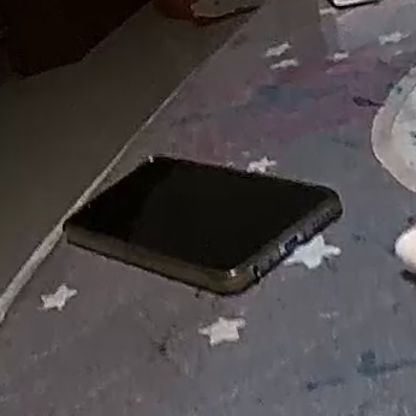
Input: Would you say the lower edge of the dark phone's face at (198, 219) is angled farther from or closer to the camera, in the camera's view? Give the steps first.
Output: Normal (right, down, forward): [-0.32, -0.85, -0.42]
Result: closer
